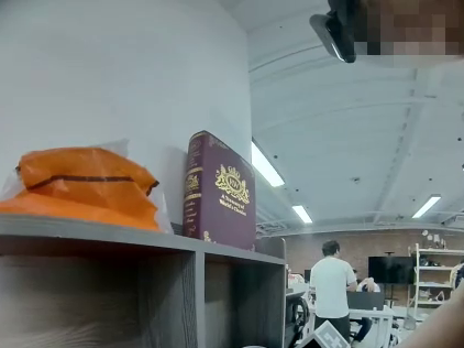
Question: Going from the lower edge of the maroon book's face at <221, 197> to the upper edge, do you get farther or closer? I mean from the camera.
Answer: farther

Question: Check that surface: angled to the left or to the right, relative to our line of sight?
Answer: right

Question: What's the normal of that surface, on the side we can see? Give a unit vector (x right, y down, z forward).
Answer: [0.76, -0.35, -0.54]

